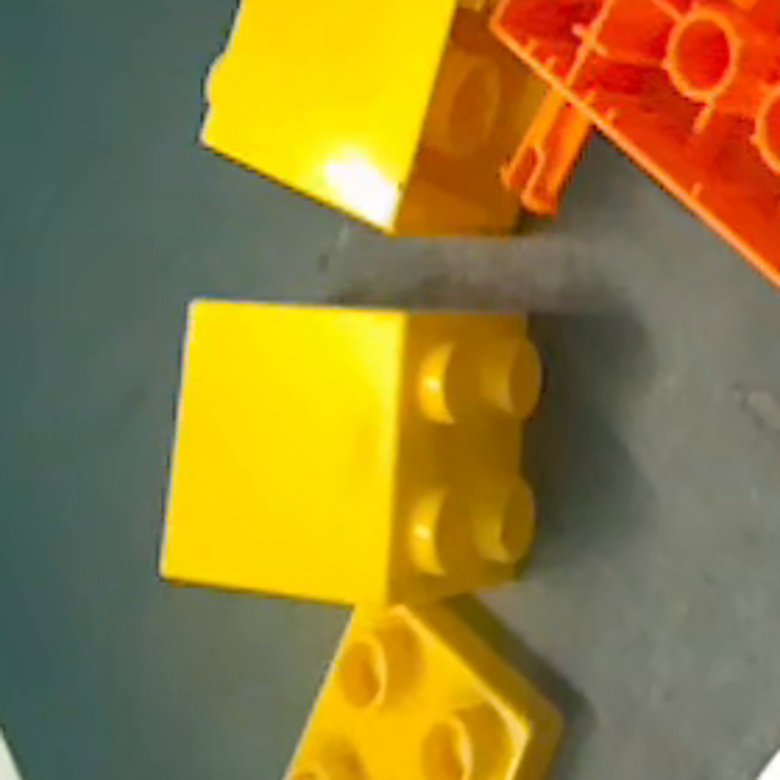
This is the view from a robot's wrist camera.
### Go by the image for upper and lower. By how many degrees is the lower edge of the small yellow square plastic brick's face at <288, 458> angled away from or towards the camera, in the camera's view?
7 degrees away

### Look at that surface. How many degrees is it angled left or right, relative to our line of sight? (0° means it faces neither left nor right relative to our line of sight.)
38 degrees left

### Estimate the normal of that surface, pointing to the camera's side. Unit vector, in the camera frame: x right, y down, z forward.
[-0.57, 0.08, -0.82]

